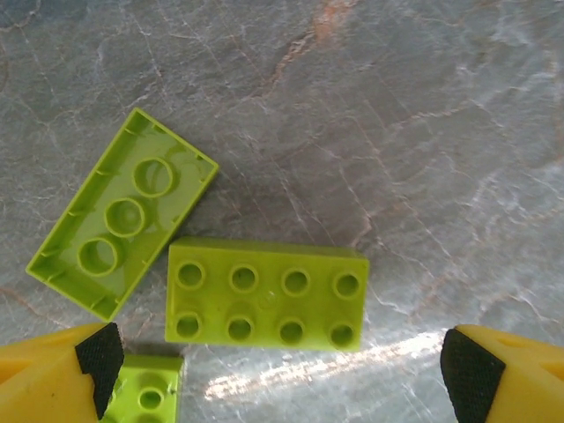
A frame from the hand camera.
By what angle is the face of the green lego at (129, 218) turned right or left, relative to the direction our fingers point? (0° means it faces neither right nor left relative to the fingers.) right by 5 degrees
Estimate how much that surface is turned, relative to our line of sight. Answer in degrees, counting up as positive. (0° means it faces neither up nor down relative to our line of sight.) -8
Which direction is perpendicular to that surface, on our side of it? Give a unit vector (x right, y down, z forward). x=0.08, y=0.11, z=-0.99
